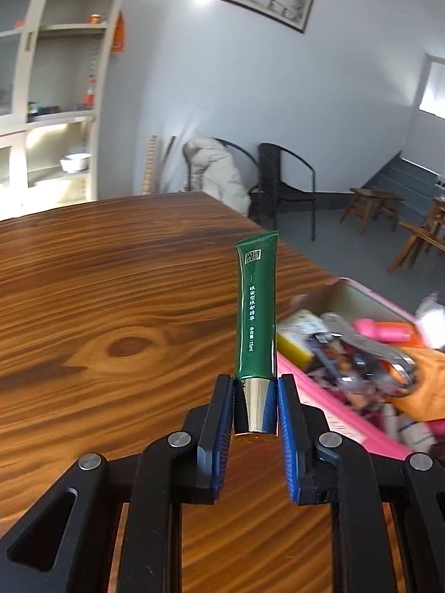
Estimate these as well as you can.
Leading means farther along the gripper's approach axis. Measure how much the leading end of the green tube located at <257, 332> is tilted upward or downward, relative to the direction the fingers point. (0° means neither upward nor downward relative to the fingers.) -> 37° up
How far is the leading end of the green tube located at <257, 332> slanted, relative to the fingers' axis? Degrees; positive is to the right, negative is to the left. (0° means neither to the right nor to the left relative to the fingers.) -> 1
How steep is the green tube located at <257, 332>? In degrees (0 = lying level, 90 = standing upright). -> 15°
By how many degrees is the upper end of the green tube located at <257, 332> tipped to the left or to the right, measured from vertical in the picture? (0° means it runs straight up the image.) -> 1° right
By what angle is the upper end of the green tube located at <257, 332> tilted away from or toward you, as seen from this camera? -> 38° away
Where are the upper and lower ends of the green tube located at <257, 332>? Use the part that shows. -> <258, 231> and <255, 433>
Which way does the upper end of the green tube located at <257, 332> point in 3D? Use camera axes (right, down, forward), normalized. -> (0.08, -0.77, 0.64)
